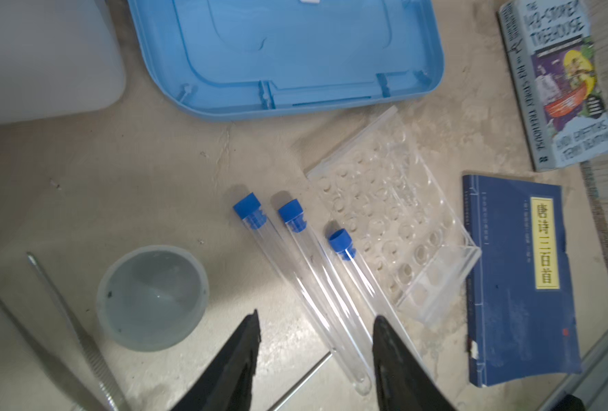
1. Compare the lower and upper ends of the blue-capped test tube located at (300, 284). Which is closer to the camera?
The upper end
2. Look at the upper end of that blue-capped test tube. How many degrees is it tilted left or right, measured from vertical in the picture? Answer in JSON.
{"direction": "left", "degrees": 34}
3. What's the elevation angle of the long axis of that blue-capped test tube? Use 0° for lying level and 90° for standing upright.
1°
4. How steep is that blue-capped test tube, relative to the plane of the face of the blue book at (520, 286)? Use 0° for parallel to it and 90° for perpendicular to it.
4°
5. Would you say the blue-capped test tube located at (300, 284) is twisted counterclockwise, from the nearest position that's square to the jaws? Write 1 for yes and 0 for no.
1
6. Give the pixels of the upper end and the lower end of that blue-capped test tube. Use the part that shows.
(242, 199) and (371, 388)
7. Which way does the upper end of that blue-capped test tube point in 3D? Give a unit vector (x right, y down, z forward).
(-0.56, -0.82, -0.13)
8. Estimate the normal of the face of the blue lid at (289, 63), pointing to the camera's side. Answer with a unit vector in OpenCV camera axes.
(0.30, -0.06, -0.95)
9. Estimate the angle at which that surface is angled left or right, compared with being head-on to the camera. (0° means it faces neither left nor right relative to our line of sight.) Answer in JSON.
{"direction": "right", "degrees": 18}
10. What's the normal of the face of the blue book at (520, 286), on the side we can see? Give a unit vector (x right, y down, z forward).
(0.21, -0.08, -0.97)
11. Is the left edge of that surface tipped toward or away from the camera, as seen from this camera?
Toward
